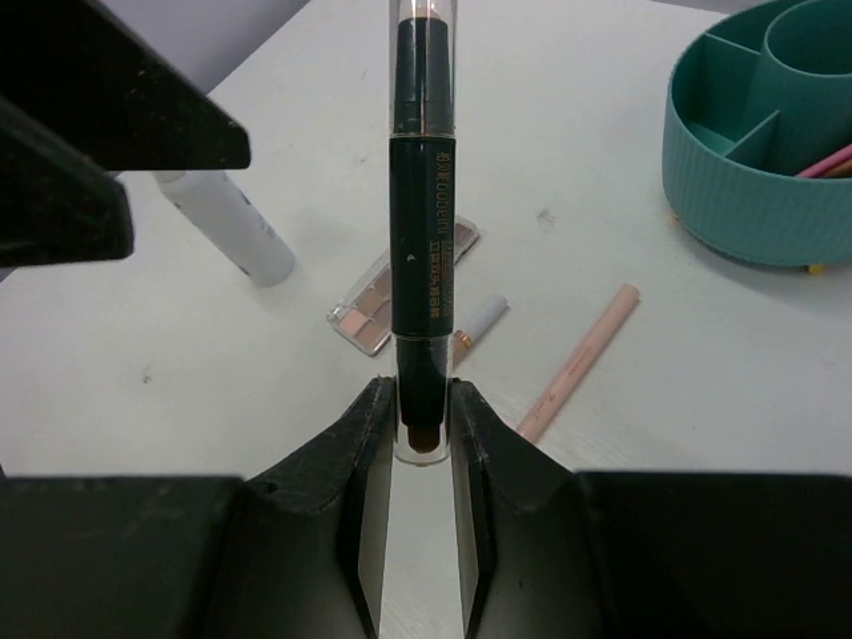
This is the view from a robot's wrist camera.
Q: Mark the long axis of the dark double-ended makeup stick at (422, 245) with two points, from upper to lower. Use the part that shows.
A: (421, 0) and (423, 465)
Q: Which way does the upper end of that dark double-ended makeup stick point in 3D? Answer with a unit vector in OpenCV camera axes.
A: (0.00, -0.98, -0.21)
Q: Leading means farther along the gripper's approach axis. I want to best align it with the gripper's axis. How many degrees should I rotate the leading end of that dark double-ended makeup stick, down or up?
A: Turn it 53 deg down
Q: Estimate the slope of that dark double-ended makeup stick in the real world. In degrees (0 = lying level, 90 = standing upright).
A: 40 deg
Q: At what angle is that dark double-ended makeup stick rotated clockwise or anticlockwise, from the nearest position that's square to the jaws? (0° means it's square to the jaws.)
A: 0 deg
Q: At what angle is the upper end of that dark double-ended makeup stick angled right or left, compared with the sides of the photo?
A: 0 deg
